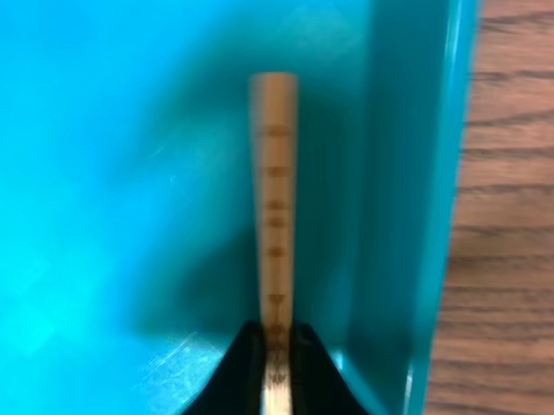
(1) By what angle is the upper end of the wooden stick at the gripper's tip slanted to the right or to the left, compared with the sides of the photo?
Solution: 1 degree left
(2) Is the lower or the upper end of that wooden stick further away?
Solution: lower
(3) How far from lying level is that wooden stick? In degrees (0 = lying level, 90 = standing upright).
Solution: 7 degrees
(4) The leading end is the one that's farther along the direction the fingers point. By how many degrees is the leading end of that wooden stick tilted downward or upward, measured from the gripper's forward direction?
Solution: 69 degrees up
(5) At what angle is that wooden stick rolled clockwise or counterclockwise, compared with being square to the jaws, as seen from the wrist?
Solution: 2 degrees CCW
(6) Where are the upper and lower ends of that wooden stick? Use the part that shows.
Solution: x=271, y=73 and x=279, y=414
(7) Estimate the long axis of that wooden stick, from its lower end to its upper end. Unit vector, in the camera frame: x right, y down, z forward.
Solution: (-0.02, -1.00, -0.10)
